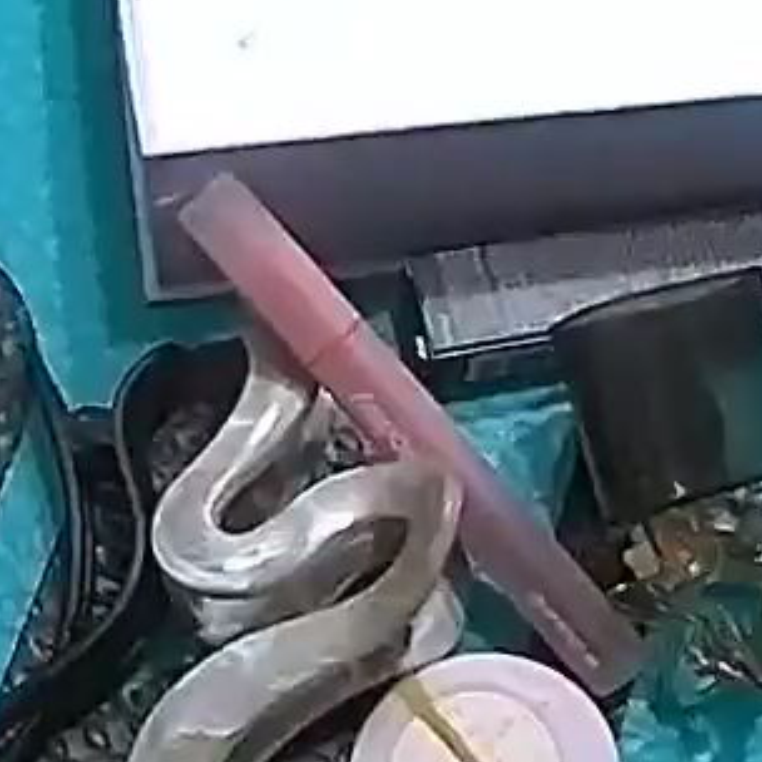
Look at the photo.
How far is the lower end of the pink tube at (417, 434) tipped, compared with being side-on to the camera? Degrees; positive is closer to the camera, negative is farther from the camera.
-7
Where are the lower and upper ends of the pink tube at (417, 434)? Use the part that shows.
(635, 677) and (197, 191)
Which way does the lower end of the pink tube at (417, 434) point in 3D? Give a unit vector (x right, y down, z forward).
[0.67, 0.74, 0.08]
